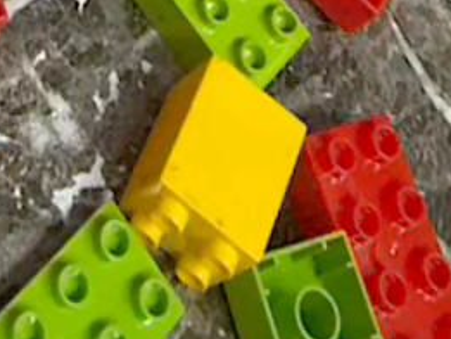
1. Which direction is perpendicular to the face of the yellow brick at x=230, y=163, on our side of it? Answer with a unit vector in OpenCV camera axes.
(0.46, -0.25, -0.85)
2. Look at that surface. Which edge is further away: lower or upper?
the upper edge
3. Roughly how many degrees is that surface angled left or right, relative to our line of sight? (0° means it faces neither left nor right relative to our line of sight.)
right by 29°
